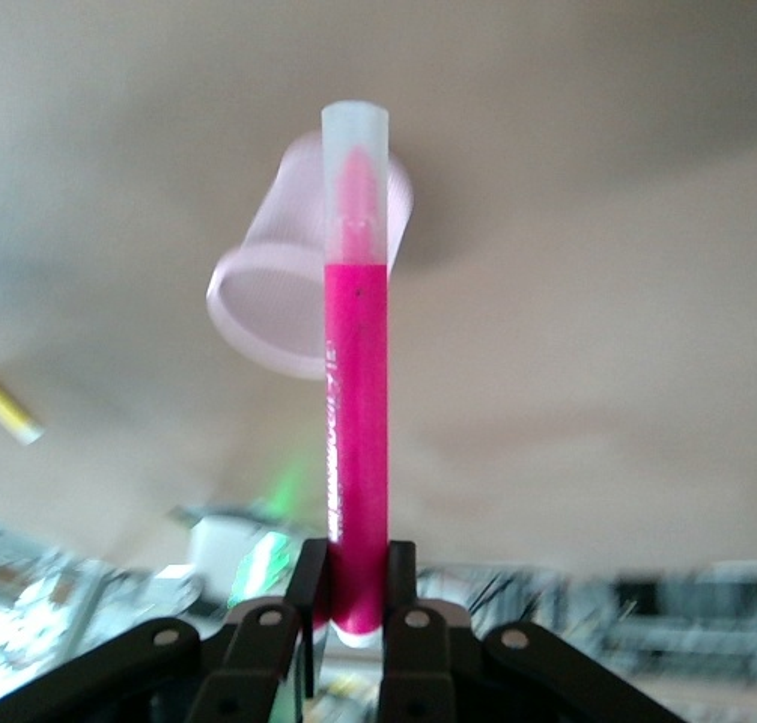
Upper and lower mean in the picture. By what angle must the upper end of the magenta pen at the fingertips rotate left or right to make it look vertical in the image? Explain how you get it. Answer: Ends: upper (357, 102); lower (357, 645)
Result: 0 degrees
